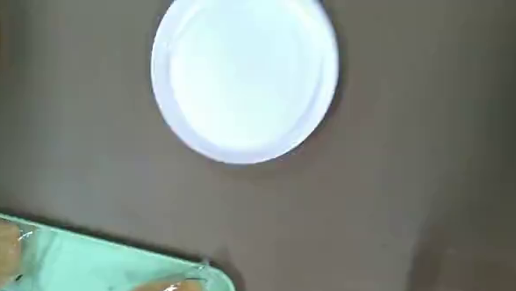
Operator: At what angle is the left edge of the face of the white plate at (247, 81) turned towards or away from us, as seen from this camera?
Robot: Away by 8 deg.
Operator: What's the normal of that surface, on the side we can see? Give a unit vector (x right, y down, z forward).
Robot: [-0.10, -0.05, -0.99]
